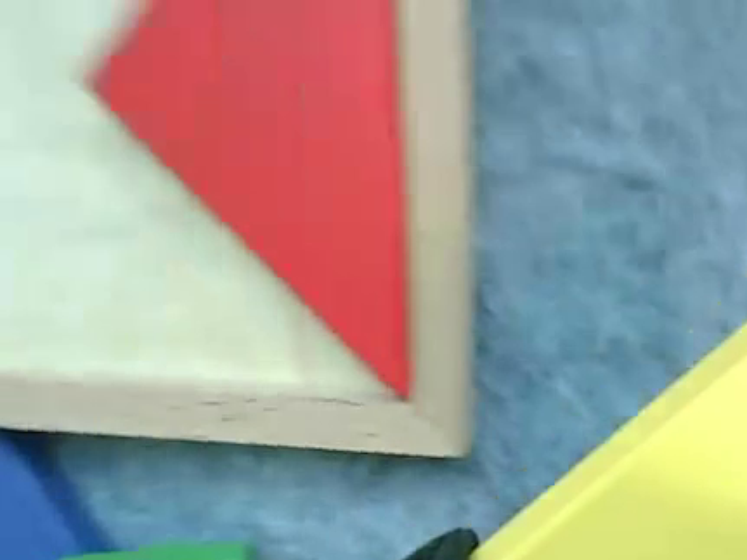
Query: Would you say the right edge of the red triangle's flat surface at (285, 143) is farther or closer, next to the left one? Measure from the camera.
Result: closer
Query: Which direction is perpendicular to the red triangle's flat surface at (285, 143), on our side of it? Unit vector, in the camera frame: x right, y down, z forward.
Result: [-0.32, 0.18, -0.93]
